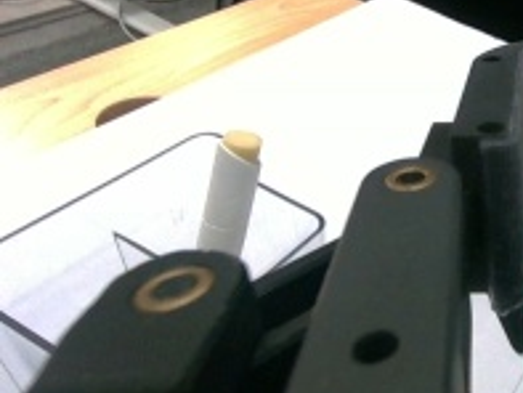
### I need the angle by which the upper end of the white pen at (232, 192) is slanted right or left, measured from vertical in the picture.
12 degrees right

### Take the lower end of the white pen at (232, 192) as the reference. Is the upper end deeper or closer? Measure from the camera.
closer

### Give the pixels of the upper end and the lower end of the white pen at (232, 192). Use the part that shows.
(244, 131) and (219, 254)

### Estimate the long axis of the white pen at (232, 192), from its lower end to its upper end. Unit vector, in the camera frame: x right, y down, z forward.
x=0.16, y=-0.84, z=-0.51

